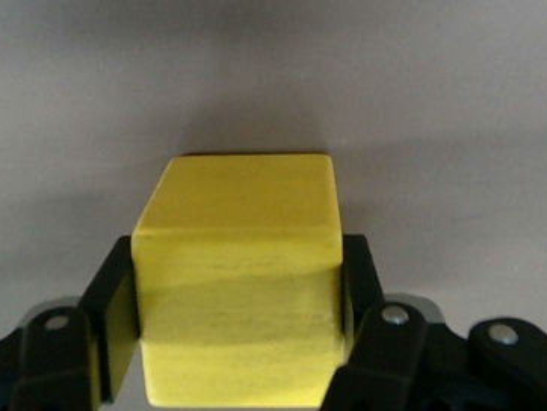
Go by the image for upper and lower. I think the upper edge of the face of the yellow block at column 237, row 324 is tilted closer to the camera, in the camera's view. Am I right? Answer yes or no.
Yes
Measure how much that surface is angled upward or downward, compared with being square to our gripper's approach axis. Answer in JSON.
{"direction": "down", "degrees": 4}
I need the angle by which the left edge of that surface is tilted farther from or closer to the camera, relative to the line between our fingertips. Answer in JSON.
{"direction": "farther", "degrees": 3}
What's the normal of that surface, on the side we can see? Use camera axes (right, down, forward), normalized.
(-0.05, 0.42, -0.90)
